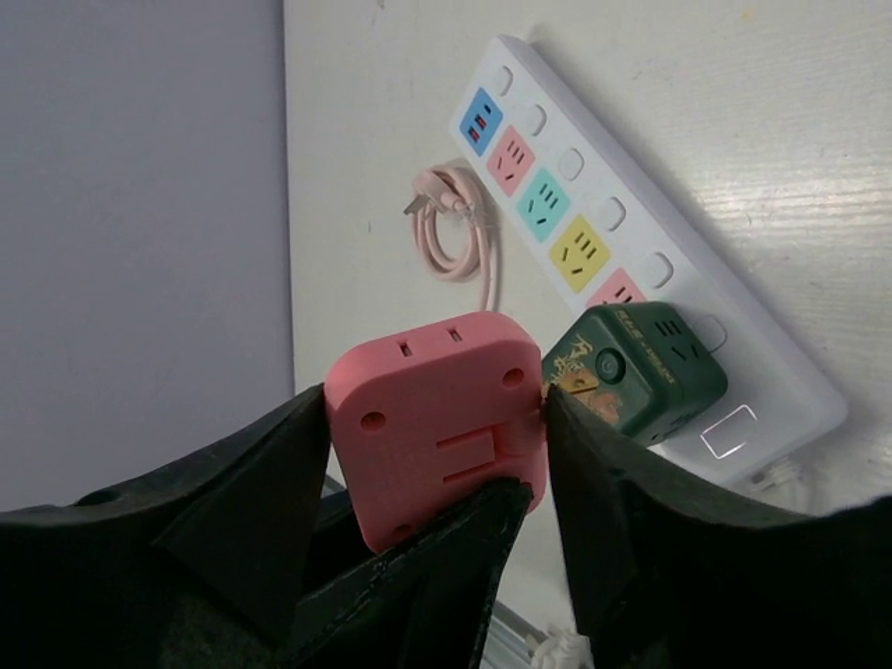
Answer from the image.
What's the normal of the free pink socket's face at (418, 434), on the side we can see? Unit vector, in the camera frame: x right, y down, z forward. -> x=0.29, y=0.47, z=-0.83
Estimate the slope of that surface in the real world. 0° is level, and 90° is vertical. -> 72°
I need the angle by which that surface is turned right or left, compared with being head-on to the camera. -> 18° right
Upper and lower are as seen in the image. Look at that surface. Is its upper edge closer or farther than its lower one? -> closer
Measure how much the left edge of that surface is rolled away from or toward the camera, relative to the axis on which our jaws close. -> 18° toward
